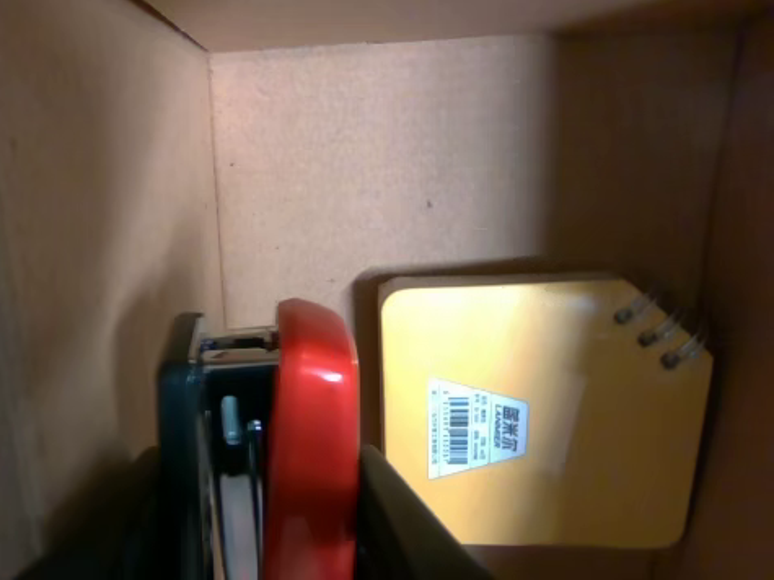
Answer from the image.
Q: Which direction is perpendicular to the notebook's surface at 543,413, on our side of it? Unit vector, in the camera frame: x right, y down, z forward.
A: [0.09, 0.28, -0.96]
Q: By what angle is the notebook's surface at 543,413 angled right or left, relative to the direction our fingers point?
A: left by 8°
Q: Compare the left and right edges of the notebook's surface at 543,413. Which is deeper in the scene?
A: the right edge
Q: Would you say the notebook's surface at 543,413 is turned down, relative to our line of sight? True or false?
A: true
